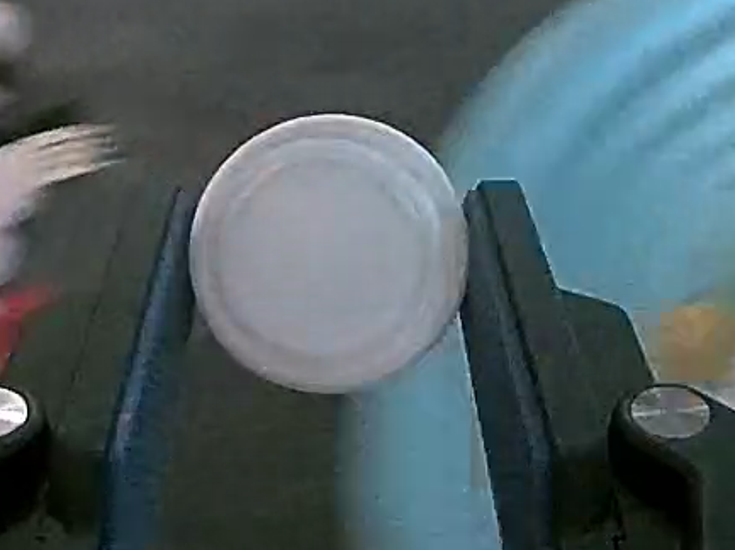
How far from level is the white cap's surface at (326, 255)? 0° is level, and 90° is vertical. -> 26 deg.
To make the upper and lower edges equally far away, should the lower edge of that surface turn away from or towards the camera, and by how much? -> Turn it 7 deg away from the camera.
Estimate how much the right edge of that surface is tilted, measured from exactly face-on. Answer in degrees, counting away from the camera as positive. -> -2
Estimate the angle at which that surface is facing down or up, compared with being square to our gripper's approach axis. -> 39 deg up.
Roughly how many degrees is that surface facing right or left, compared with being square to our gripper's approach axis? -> 4 deg left.
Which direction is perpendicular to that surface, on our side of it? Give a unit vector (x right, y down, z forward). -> x=0.01, y=-0.11, z=-0.99
